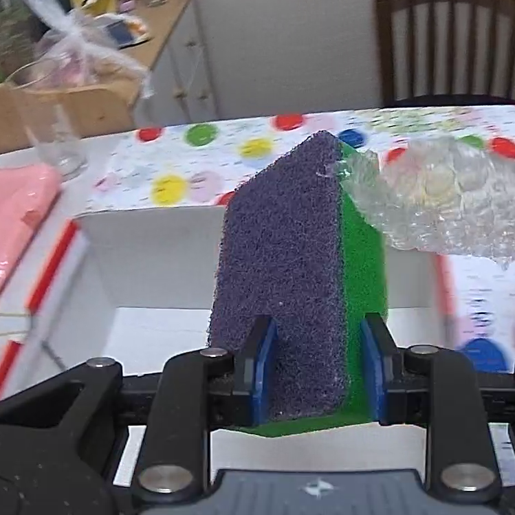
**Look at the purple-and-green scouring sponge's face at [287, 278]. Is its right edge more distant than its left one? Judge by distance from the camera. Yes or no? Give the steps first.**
Normal (right, down, forward): (-0.72, -0.42, -0.55)
Result: no

